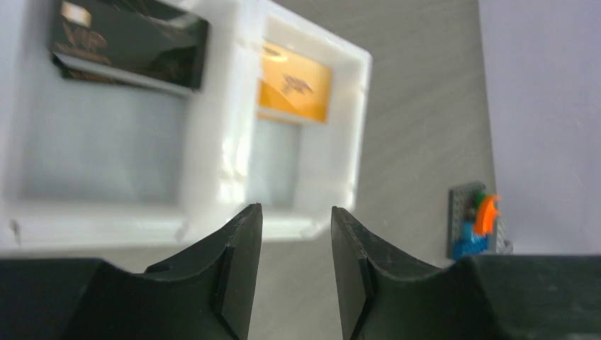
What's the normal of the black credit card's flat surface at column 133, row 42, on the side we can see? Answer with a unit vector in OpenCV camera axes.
x=0.62, y=0.12, z=-0.78
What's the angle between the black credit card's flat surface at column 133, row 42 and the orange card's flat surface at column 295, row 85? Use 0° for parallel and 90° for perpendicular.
0 deg.
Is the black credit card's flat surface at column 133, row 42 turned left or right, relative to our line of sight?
Right.
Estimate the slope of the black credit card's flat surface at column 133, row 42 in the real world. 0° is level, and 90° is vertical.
2 deg.
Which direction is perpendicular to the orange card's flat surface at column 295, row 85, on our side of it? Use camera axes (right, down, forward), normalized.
x=0.62, y=0.11, z=-0.78
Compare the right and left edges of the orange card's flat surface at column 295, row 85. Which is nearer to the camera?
Left.
